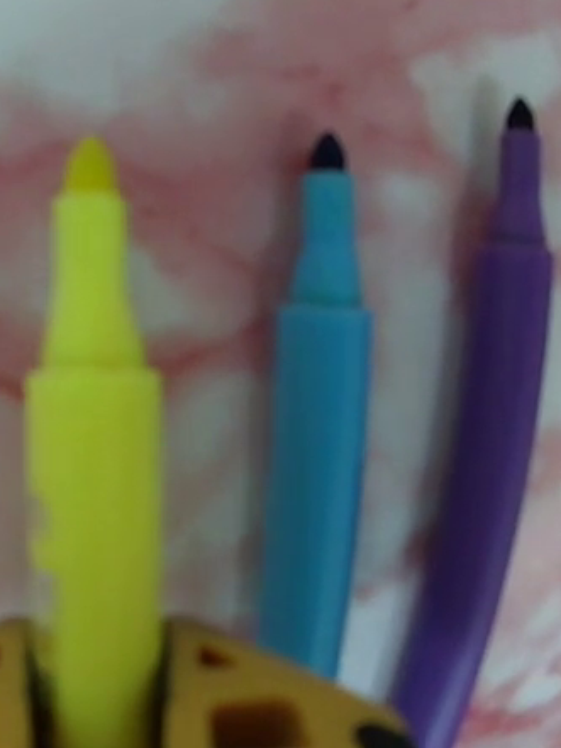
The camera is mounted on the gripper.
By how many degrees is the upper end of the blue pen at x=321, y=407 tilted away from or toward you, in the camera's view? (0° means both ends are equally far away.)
8 degrees toward me
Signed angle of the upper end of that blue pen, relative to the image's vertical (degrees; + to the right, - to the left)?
4
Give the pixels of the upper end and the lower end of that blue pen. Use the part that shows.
x=328, y=134 and x=290, y=675
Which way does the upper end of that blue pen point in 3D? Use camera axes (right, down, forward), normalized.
(0.05, -1.00, -0.07)
